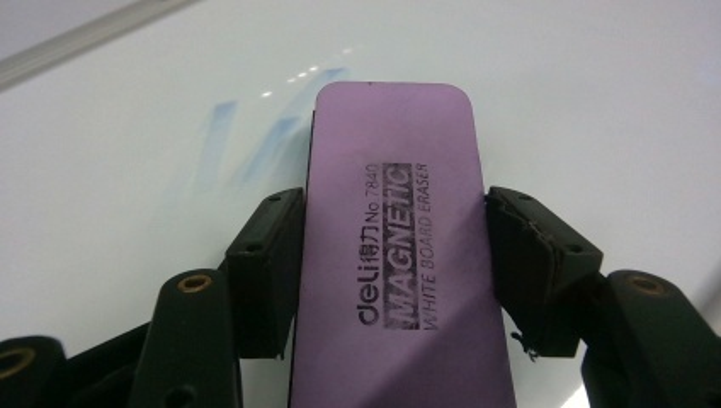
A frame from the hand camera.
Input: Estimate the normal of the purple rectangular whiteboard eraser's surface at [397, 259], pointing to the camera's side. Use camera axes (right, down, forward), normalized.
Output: x=0.03, y=-0.44, z=-0.90
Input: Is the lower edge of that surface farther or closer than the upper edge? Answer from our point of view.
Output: closer
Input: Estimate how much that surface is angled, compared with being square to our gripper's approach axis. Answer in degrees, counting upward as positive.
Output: 44
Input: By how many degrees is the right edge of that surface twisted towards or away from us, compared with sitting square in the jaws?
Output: 2° away from us
